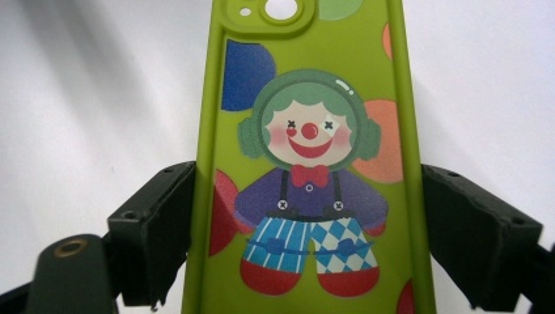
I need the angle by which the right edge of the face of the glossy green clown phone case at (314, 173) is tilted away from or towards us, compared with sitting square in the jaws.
1 degree towards us
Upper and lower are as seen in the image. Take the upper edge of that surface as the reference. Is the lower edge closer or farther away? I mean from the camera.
closer
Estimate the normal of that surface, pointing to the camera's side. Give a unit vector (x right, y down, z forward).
x=-0.02, y=-0.27, z=-0.96
